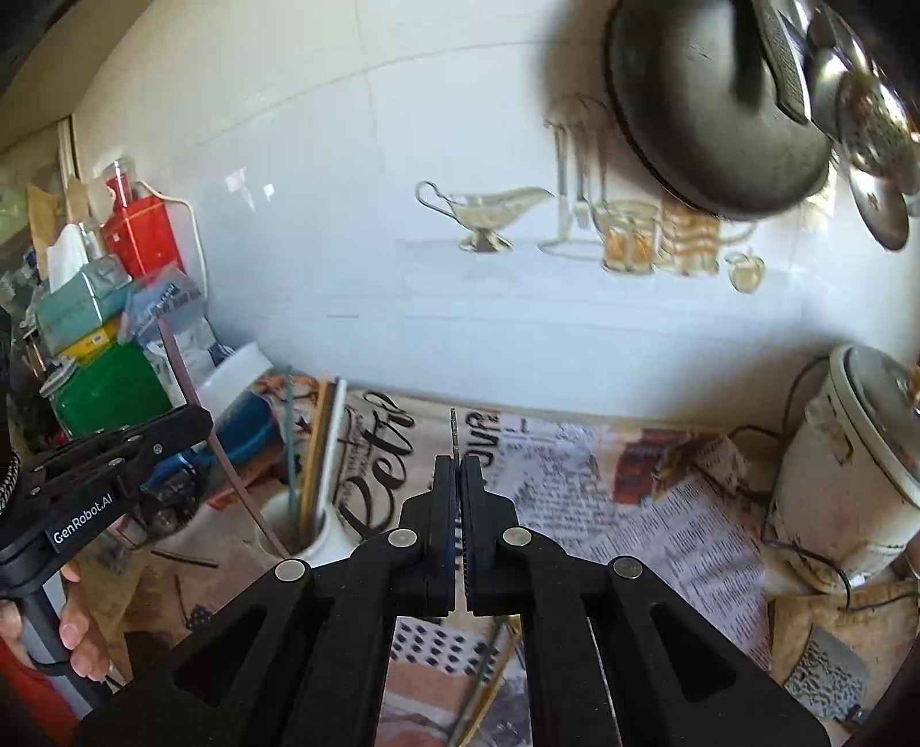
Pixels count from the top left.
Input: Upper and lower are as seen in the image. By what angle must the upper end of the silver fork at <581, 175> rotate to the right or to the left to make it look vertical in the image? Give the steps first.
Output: Ends: upper <579, 122>; lower <581, 229>
Result: turn it to the right by 1 degree
